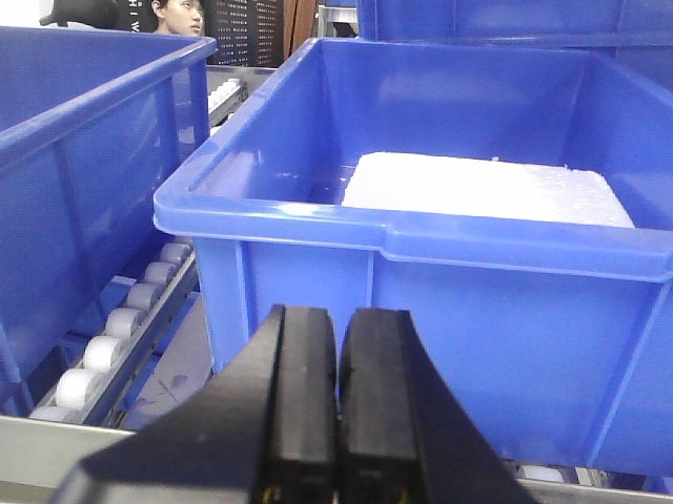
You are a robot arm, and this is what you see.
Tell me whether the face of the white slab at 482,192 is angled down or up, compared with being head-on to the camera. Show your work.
Normal (right, down, forward): (0.00, -0.85, -0.53)
Result: Up

